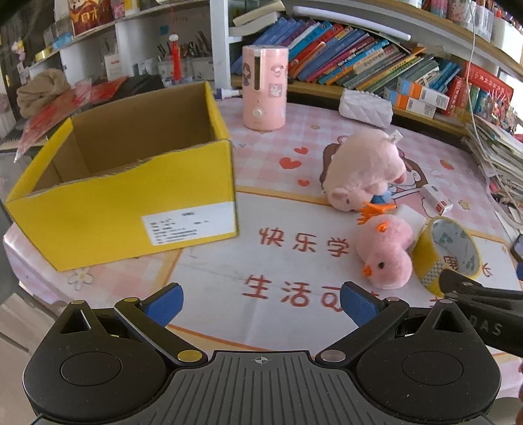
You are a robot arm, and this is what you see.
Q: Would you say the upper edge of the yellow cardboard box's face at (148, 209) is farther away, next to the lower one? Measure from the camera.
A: No
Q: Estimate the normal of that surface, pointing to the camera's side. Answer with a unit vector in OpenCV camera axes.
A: x=0.25, y=0.68, z=-0.69
